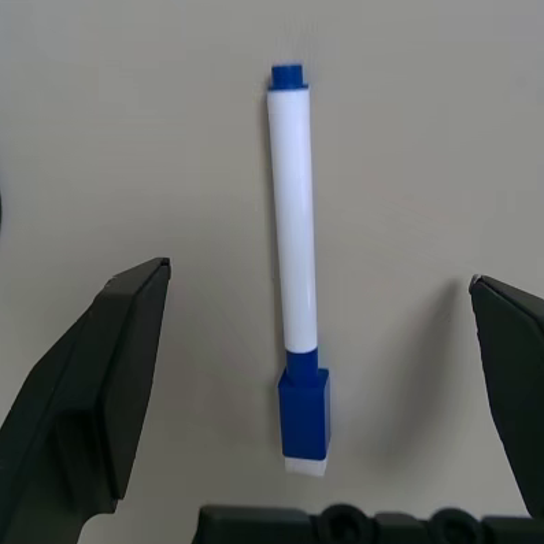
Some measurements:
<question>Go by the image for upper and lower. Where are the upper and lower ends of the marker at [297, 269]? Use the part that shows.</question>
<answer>[286, 64] and [308, 476]</answer>
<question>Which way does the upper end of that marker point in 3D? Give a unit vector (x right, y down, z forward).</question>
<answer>[-0.06, -0.95, -0.31]</answer>
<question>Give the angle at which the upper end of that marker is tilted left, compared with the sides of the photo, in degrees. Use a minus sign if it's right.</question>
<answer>3</answer>
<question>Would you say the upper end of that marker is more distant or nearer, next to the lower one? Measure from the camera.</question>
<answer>nearer</answer>
